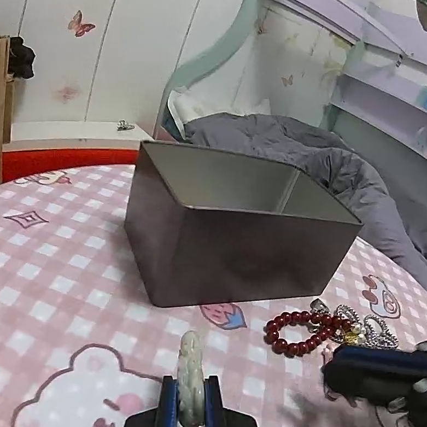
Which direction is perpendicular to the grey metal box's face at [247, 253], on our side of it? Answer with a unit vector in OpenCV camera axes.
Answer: (0.37, 0.54, -0.76)
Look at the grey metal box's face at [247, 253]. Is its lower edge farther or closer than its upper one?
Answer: farther
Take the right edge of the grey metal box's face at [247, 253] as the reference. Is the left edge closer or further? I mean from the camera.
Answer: closer
